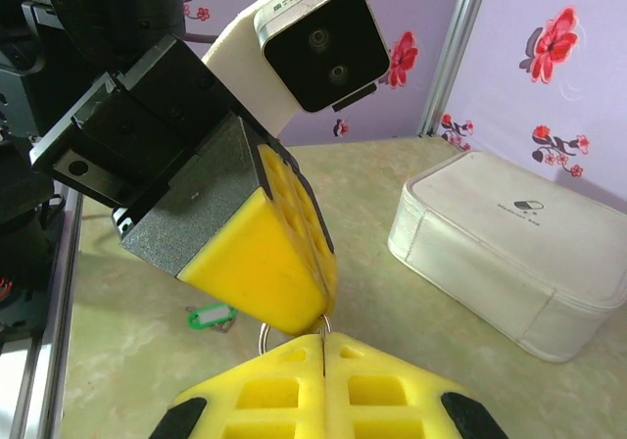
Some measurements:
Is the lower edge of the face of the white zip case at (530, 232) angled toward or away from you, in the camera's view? Toward
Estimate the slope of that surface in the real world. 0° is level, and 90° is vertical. 3°
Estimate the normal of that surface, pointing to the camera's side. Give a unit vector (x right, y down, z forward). x=0.10, y=-0.76, z=-0.64
